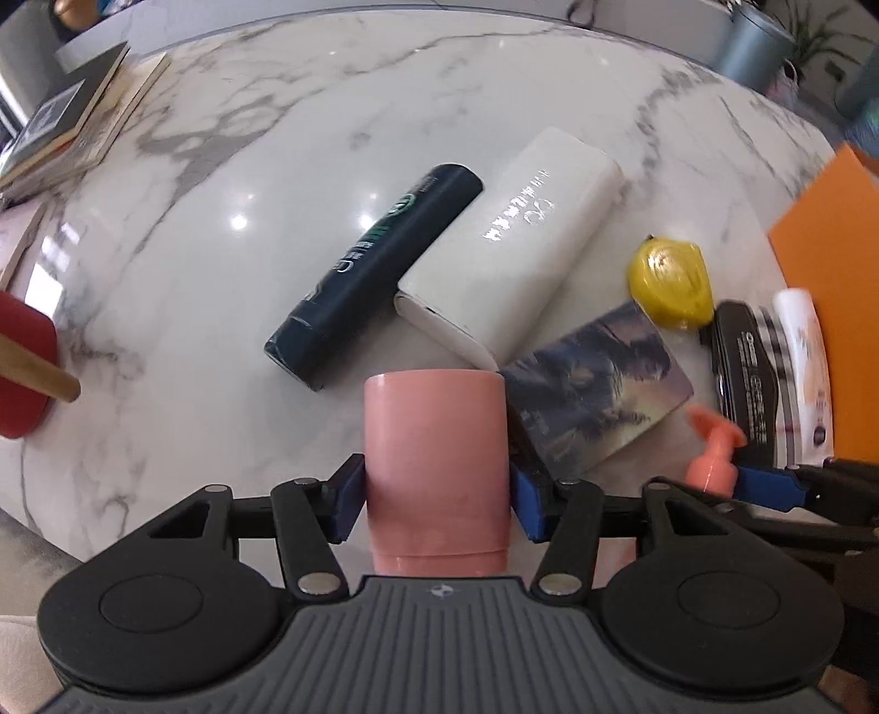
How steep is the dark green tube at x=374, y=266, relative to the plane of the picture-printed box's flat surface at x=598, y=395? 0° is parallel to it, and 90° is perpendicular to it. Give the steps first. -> Ends: upper x=467, y=167; lower x=287, y=372
Axis, lower to upper (right, down, forward): [0.57, -0.78, 0.26]
Other normal: [0.01, -0.34, -0.94]
Result: 2°
